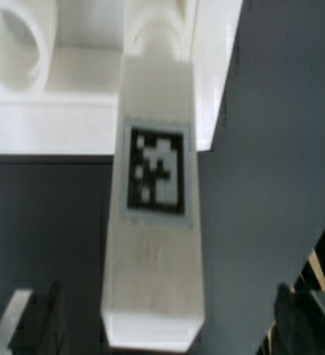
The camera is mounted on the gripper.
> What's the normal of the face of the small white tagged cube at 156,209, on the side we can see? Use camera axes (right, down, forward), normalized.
[0.11, -0.48, -0.87]
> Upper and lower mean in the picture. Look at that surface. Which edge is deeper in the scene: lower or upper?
upper
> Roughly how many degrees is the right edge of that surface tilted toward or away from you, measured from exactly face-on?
away by 6 degrees
